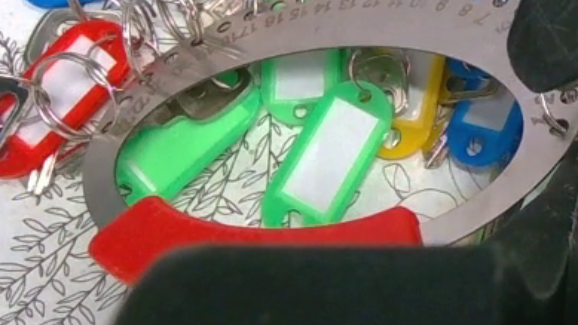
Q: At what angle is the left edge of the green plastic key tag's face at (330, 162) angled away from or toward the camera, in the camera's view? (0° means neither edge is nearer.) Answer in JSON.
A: {"direction": "away", "degrees": 15}
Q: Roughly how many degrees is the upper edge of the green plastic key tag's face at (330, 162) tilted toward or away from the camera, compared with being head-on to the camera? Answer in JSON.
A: {"direction": "away", "degrees": 4}
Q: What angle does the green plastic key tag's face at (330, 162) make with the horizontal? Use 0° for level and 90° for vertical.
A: 7 deg
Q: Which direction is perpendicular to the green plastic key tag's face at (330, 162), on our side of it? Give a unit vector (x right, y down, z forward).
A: (-0.32, -0.08, -0.95)
